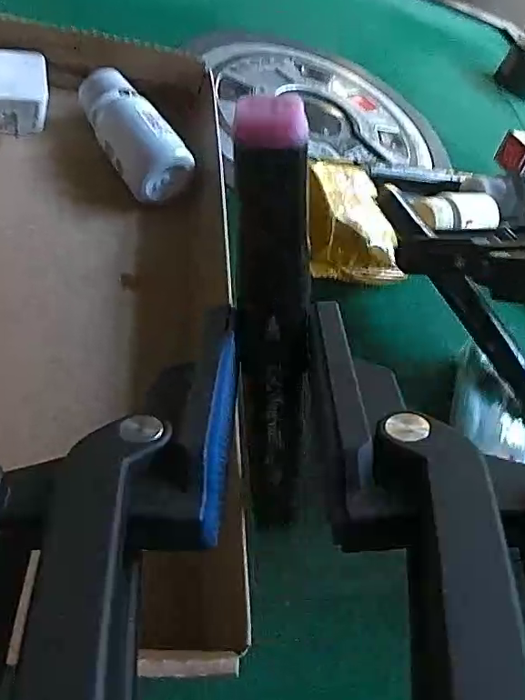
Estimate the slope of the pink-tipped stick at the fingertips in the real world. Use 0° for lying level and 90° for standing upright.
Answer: 55°.
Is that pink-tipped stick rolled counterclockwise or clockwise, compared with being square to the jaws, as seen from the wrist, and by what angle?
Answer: 1° counterclockwise.
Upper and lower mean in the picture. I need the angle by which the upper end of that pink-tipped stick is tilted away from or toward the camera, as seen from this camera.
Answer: 31° toward.
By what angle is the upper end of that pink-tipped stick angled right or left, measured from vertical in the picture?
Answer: 1° left.
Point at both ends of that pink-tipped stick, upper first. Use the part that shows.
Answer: (x=270, y=95) and (x=277, y=525)
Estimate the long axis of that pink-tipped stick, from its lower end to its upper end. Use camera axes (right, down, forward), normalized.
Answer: (-0.02, -0.86, -0.51)
